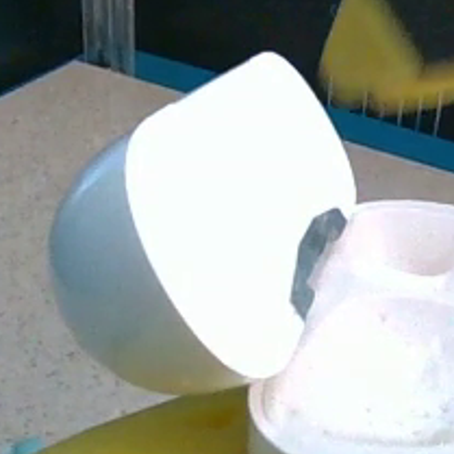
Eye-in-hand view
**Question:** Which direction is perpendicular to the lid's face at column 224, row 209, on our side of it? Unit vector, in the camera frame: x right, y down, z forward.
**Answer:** (0.74, -0.42, -0.52)

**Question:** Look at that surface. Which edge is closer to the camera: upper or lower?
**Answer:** Lower.

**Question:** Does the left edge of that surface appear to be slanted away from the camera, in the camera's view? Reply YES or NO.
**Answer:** NO

